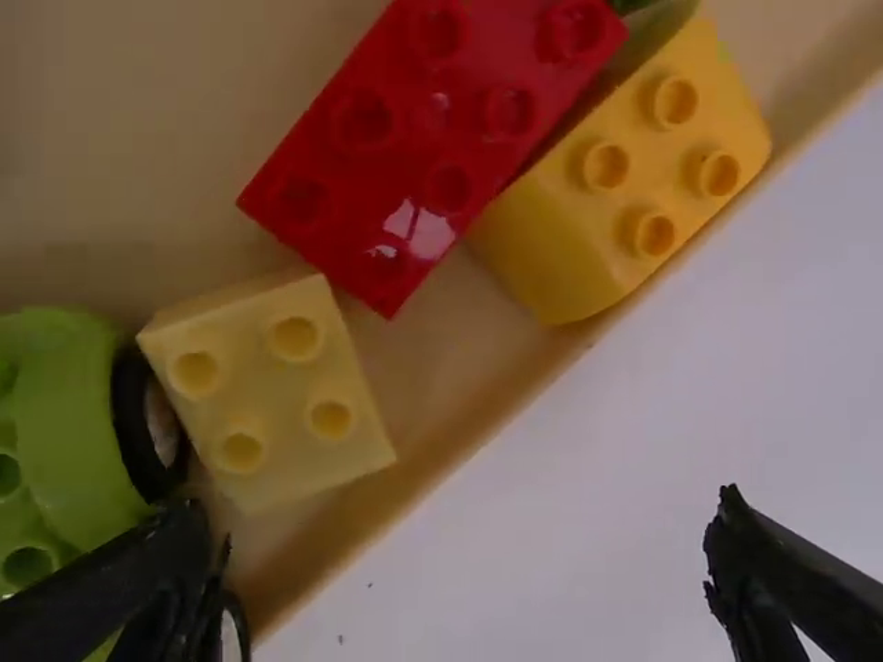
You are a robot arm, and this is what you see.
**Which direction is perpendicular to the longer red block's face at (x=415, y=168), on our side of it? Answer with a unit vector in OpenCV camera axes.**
[0.16, 0.27, -0.95]

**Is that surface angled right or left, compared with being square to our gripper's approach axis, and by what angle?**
10° right.

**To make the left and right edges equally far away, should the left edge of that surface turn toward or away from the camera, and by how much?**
Turn it 6° away from the camera.

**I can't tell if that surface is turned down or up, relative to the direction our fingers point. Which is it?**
Up.

